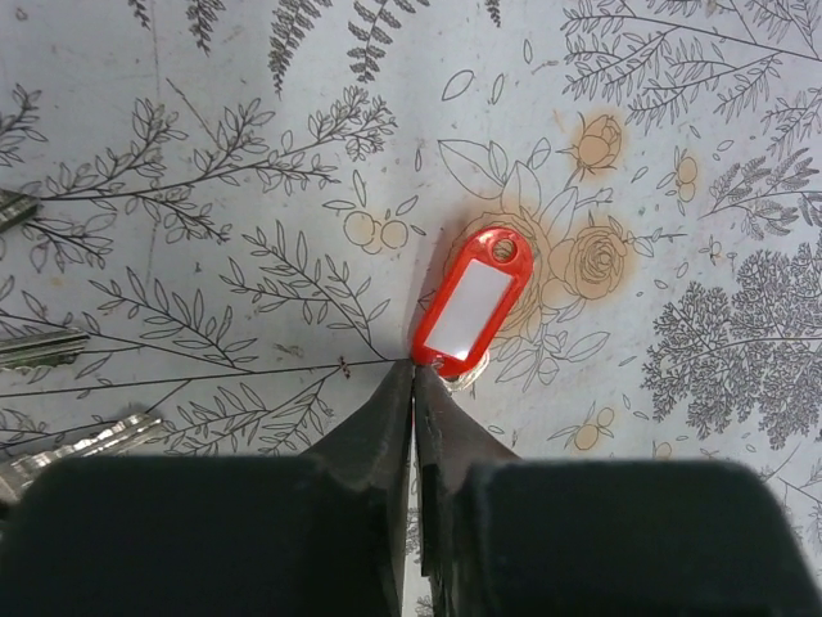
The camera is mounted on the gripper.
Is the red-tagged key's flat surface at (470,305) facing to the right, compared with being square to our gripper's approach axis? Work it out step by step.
Normal (right, down, forward): [0.28, 0.23, -0.93]
Fingers: [0.01, -0.76, 0.65]
Result: yes

